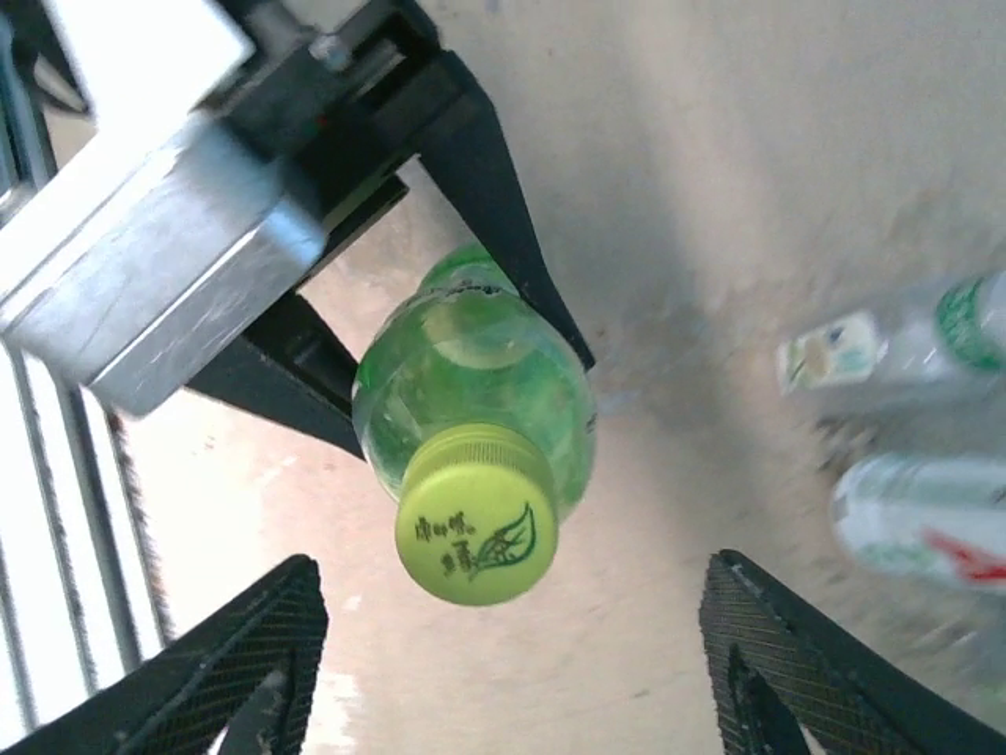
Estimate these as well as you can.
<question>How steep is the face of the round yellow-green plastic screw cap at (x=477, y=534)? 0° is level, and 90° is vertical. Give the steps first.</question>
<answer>Normal (right, down, forward): [0.04, 0.26, -0.97]
Up: [0.12, -0.14, -0.98]
Result: 23°.</answer>
